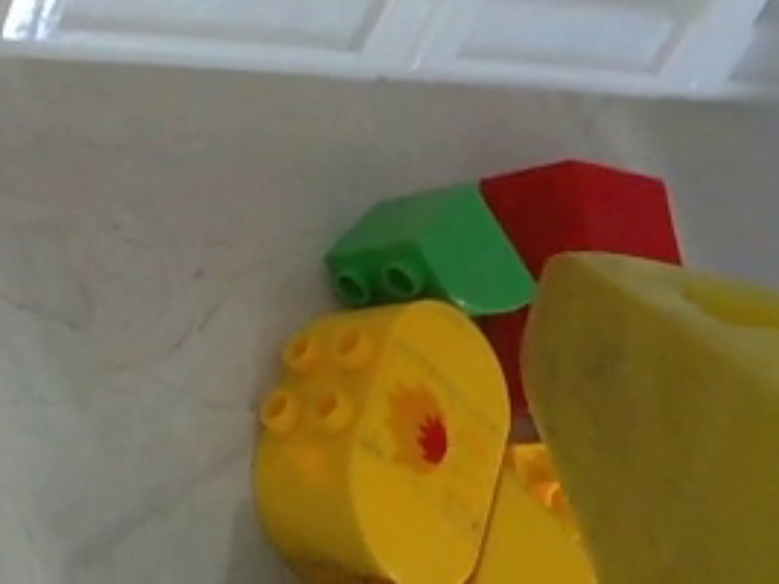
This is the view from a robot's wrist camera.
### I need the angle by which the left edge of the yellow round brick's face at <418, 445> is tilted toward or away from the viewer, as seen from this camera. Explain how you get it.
Normal (right, down, forward): (0.71, -0.16, -0.69)
Result: toward the viewer by 46 degrees

